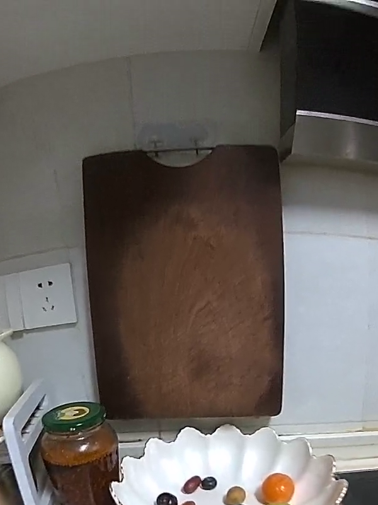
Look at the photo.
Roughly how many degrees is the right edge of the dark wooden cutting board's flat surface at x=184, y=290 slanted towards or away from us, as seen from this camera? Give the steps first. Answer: Normal (right, down, forward): (-0.02, -0.04, -1.00)
Result: towards us by 2°
